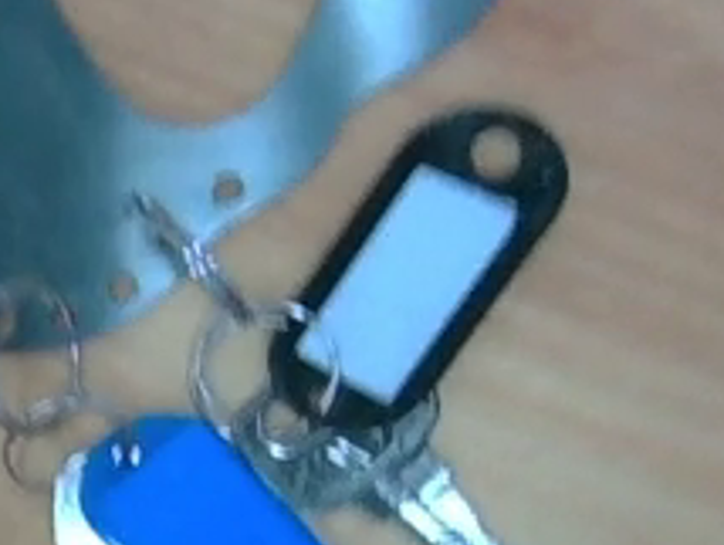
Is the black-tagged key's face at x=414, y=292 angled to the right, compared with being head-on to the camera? yep
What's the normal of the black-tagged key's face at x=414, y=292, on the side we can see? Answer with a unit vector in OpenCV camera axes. [0.19, -0.14, -0.97]
